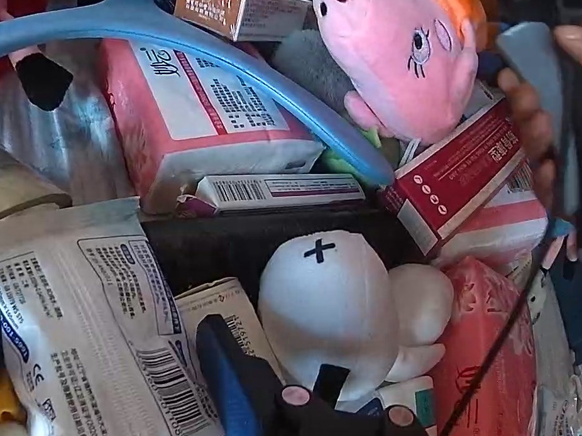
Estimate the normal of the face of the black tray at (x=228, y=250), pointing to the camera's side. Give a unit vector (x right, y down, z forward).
(0.47, -0.54, -0.69)

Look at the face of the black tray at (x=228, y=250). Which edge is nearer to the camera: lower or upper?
the lower edge

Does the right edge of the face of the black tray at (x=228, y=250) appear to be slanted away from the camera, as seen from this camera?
yes

